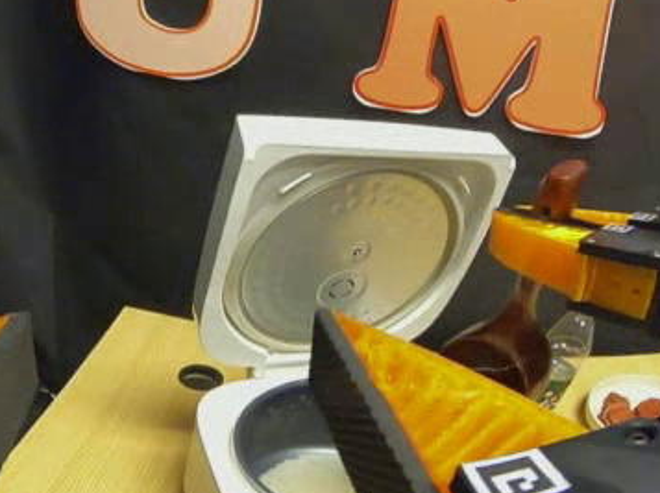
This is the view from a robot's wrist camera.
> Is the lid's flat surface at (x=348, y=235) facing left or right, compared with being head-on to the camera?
right
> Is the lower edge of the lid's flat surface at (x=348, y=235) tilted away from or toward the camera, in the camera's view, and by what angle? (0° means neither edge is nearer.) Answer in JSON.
{"direction": "away", "degrees": 40}
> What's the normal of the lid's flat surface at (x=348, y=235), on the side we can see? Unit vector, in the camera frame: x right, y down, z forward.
x=0.36, y=0.61, z=-0.71
